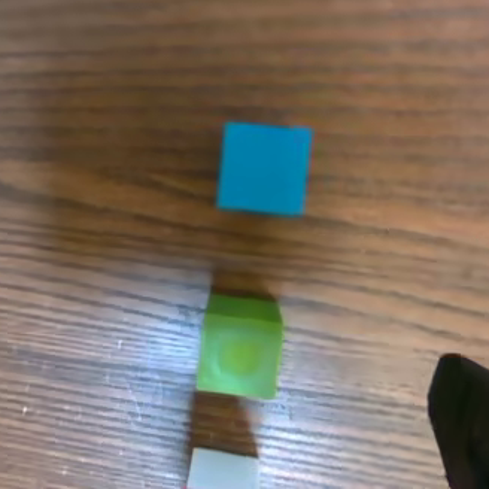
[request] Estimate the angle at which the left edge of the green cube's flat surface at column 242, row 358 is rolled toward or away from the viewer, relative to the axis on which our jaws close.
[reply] away by 4 degrees
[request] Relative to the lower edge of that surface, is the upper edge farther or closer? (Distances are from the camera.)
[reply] closer
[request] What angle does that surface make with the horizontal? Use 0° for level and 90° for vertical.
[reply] 0 degrees
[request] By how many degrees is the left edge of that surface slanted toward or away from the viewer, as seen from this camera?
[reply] toward by 1 degree
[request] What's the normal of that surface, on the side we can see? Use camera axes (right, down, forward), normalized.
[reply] [0.02, 0.13, -0.99]
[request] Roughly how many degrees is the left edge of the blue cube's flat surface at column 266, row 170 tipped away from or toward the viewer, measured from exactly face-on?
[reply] away by 1 degree
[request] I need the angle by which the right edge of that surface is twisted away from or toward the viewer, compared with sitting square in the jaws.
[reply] toward by 8 degrees
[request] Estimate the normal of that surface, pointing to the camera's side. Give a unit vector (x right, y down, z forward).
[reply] [-0.05, 0.13, -0.99]
